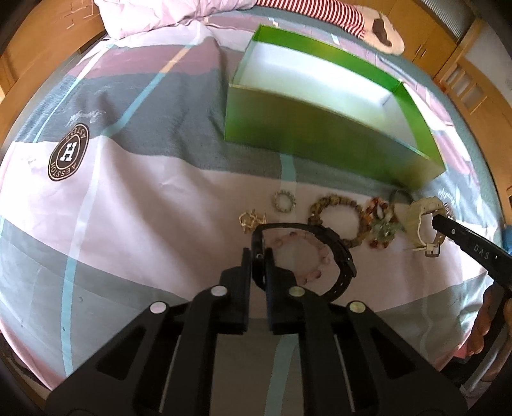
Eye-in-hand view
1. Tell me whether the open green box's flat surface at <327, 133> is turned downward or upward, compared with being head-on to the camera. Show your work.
Normal (right, down, forward): (-0.13, 0.92, -0.37)
Result: downward
